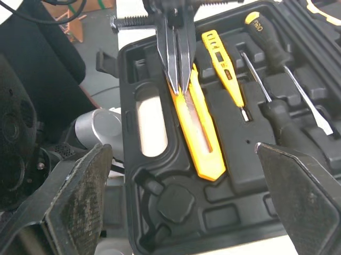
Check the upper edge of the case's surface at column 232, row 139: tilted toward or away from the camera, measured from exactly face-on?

Away

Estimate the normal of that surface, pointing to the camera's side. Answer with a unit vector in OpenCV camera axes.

[-0.23, -0.46, -0.86]

